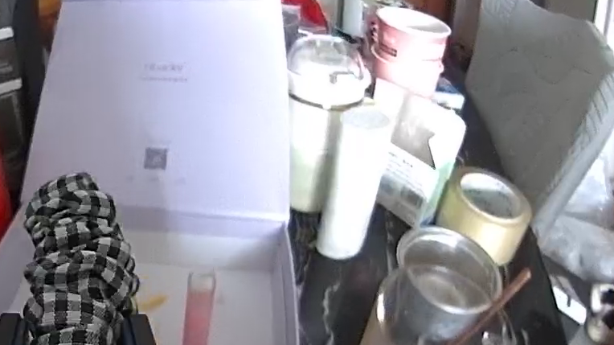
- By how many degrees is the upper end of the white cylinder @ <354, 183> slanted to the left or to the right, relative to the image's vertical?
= Right by 12 degrees
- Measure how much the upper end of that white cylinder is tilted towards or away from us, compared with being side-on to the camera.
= Towards by 32 degrees
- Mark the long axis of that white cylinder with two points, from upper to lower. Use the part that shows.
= <368, 105> and <336, 259>
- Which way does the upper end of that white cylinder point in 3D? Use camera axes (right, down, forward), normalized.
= (0.13, -0.85, -0.52)
